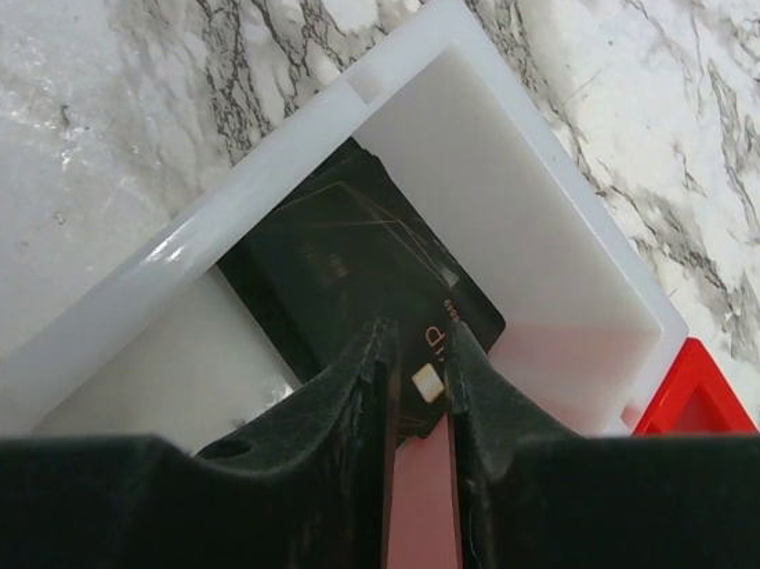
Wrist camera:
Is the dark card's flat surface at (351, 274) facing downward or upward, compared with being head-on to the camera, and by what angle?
Upward by 2°.
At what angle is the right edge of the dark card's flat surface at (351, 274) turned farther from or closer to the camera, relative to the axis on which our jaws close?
Farther from the camera by 32°.
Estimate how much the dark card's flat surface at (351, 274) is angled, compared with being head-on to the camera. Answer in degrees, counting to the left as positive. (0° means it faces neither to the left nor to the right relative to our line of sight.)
-23
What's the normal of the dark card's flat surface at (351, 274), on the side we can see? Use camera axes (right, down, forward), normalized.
x=0.44, y=-0.02, z=-0.90
